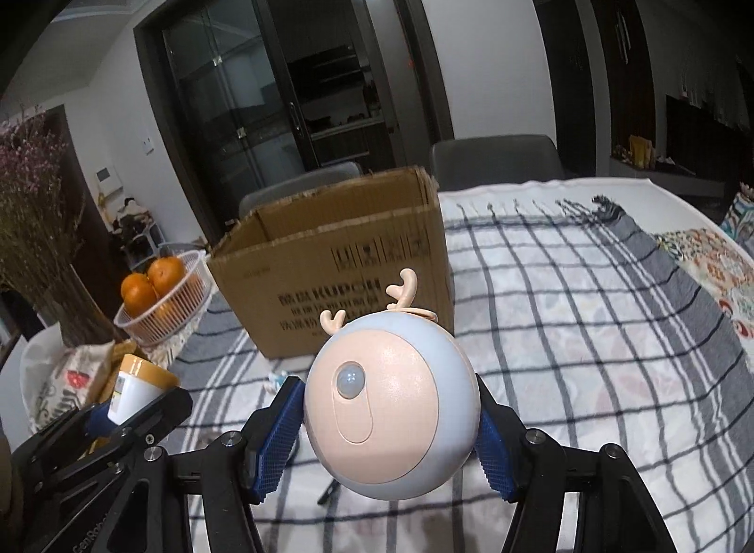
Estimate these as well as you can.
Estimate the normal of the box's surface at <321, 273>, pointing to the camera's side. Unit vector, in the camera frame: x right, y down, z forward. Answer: [-0.06, 0.58, -0.81]
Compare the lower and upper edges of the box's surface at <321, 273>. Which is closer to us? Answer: upper
